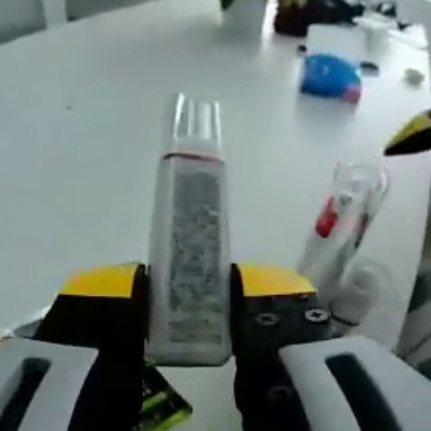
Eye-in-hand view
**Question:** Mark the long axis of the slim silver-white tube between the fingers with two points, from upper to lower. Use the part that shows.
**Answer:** (194, 94) and (184, 367)

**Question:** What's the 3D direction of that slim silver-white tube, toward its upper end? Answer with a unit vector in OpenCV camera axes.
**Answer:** (-0.02, -0.87, 0.49)

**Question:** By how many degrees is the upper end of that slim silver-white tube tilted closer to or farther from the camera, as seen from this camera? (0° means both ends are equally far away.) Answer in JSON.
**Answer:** {"direction": "farther", "degrees": 32}

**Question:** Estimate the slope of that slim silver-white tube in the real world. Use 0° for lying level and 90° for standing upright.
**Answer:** 12 degrees

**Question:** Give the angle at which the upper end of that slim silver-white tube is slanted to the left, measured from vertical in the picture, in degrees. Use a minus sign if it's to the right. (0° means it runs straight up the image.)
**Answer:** -2

